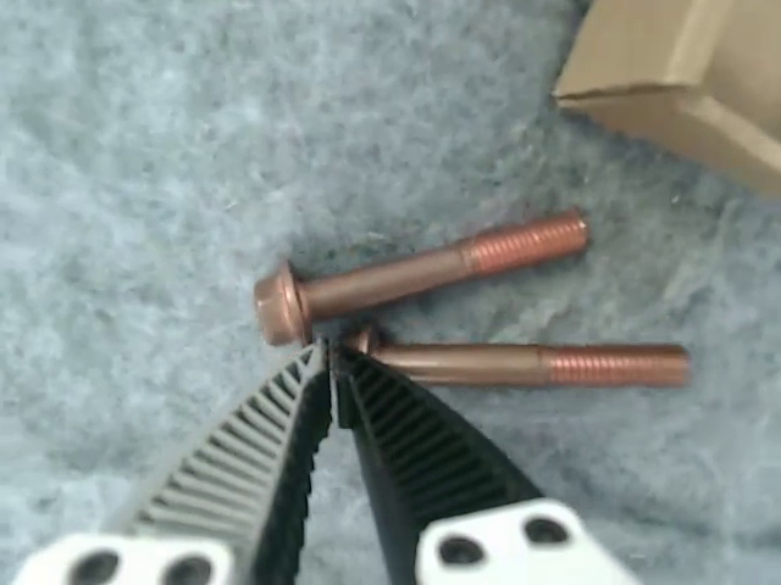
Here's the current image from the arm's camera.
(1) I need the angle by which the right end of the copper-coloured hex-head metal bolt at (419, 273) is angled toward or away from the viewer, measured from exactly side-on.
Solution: 4° away
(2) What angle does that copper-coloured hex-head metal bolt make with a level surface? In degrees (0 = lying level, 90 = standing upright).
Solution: 2°
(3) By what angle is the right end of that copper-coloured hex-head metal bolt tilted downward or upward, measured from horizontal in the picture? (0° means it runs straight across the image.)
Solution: 16° up
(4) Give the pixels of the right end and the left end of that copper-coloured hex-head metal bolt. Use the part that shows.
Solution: (586, 226) and (258, 317)
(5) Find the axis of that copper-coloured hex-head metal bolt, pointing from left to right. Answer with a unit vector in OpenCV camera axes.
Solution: x=0.96, y=-0.27, z=0.00
